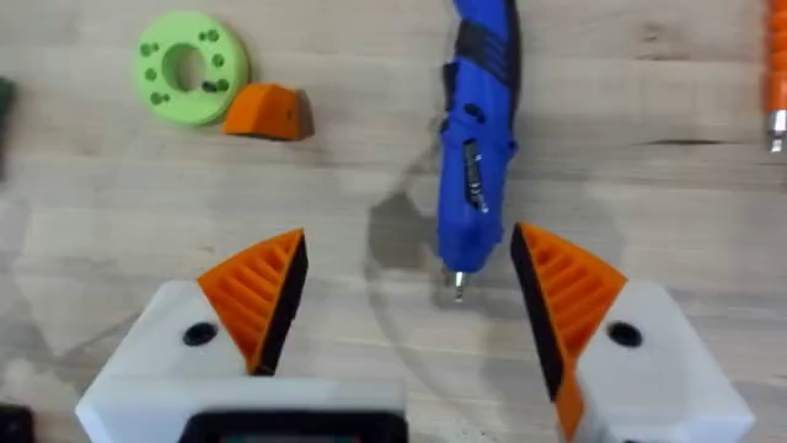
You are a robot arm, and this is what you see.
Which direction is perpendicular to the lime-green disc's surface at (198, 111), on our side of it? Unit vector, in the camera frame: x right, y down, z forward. (-0.13, 0.11, -0.99)
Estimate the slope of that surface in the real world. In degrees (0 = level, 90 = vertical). 1°
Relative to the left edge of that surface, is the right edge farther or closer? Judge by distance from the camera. Closer
